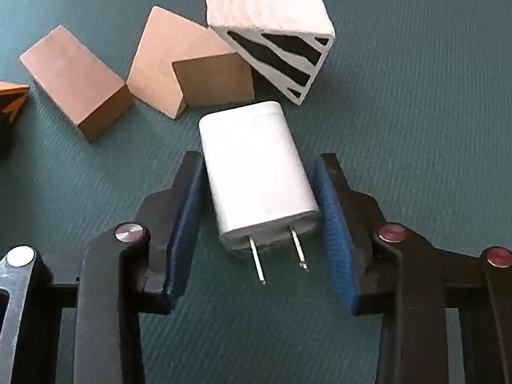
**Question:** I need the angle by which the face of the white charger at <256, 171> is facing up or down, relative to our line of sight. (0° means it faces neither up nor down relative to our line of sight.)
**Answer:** up by 29°

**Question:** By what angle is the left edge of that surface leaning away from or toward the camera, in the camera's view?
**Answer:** away by 4°

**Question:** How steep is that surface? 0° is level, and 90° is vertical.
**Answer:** 5°

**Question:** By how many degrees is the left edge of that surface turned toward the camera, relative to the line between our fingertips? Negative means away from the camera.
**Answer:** -3

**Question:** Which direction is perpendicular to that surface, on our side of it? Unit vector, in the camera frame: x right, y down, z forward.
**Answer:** [-0.06, -0.43, -0.90]

